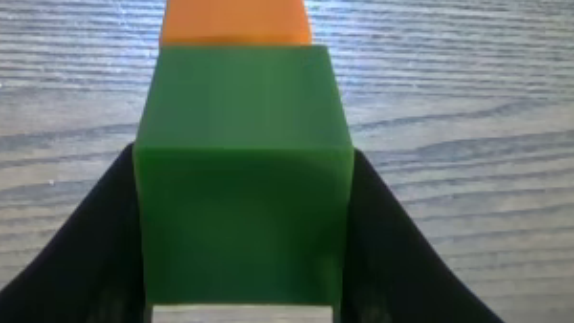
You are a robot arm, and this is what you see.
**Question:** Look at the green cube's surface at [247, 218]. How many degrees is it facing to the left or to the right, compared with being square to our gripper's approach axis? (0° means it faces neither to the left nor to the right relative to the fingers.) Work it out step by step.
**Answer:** Normal (right, down, forward): x=0.06, y=0.52, z=-0.85
Fingers: x=-0.05, y=-0.69, z=0.72
Result: 0°

